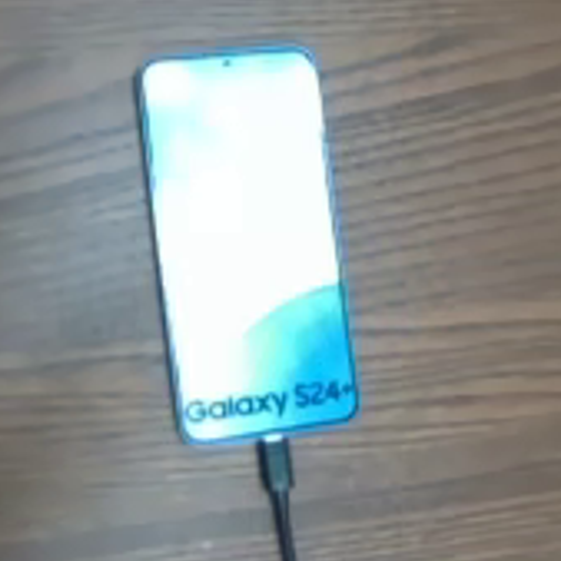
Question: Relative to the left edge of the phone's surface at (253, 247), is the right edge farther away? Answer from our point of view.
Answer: Yes

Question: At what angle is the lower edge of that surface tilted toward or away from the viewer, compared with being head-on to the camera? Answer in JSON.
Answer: {"direction": "toward", "degrees": 3}

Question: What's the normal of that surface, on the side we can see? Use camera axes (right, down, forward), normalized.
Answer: x=0.23, y=-0.03, z=-0.97

